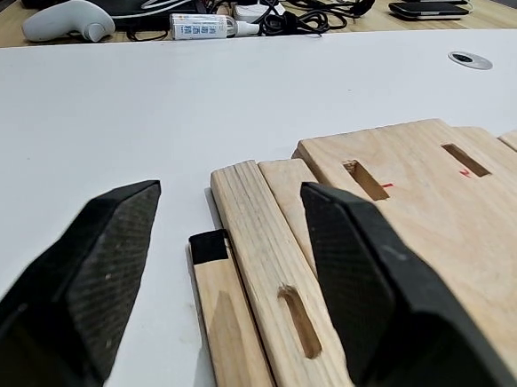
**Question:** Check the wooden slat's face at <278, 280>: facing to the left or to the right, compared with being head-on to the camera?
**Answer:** right

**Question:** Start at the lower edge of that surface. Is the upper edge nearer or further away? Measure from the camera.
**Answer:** further away

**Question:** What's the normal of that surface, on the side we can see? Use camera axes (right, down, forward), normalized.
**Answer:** x=0.09, y=-0.66, z=-0.75

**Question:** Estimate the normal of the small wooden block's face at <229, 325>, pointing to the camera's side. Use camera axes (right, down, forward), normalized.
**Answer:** x=-0.01, y=-0.64, z=-0.77

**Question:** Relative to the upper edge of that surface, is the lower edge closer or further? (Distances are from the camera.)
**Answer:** closer

